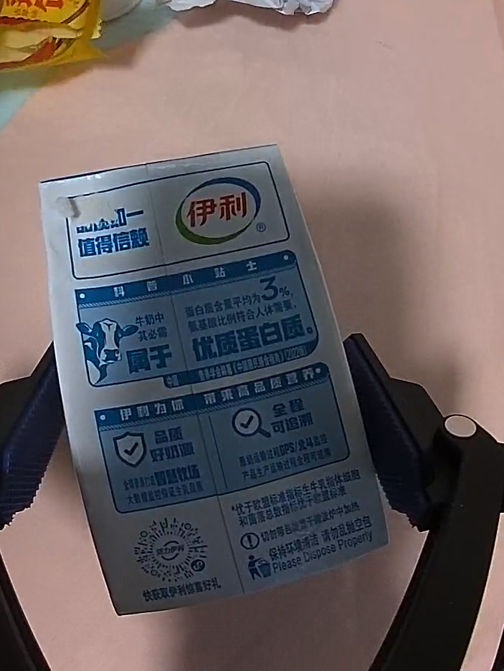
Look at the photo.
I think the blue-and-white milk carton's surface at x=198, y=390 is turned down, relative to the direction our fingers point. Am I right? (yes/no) No
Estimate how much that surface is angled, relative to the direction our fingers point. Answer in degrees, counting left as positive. -5
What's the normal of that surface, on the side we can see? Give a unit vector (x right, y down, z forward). x=0.17, y=-0.17, z=-0.97
